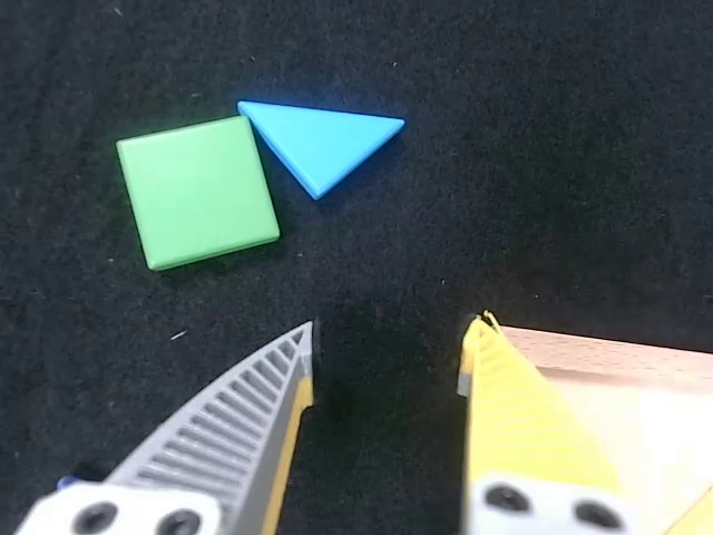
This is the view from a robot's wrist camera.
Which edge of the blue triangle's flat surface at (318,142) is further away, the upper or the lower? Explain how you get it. Normal (right, down, forward): (0.16, -0.12, -0.98)
Result: Upper.
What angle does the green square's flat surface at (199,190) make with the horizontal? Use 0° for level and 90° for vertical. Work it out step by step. Normal (right, down, forward): (0.15, -0.09, -0.98)
Up: (0.16, -0.07, -0.98)
Result: 1 deg.
